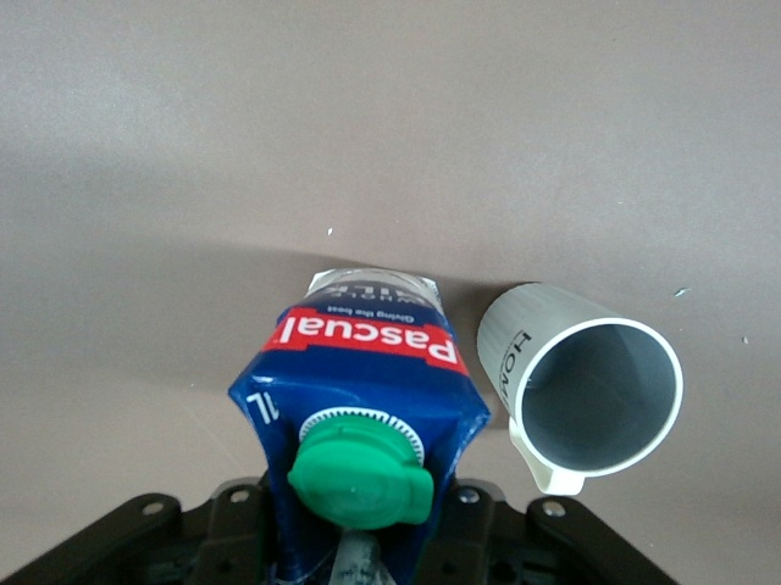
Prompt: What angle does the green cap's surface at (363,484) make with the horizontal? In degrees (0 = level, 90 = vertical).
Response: 12 deg

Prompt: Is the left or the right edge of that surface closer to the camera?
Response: the right edge

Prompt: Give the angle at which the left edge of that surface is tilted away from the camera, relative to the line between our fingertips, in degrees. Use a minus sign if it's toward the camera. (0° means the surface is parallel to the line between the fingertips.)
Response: 6

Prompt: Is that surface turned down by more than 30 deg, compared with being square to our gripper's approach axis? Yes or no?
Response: no

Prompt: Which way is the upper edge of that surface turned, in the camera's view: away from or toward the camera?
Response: toward the camera

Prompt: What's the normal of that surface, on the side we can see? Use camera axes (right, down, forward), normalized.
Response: x=-0.11, y=0.34, z=-0.93

